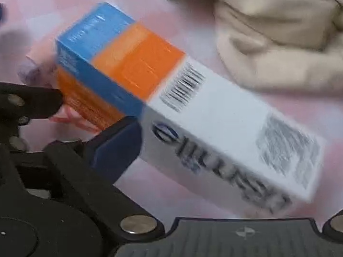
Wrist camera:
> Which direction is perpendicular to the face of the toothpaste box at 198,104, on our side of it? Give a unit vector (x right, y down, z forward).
(0.19, -0.44, -0.88)
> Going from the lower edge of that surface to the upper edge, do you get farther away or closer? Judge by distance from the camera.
farther away
